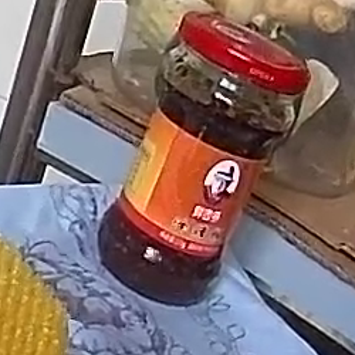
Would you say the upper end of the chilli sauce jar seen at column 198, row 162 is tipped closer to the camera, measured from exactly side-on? Yep
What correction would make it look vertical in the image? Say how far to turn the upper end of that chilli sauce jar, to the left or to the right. Turn it to the left by 23 degrees
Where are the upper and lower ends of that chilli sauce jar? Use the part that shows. column 251, row 29 and column 139, row 293
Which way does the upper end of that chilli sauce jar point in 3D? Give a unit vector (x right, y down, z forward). x=0.39, y=-0.86, z=-0.34
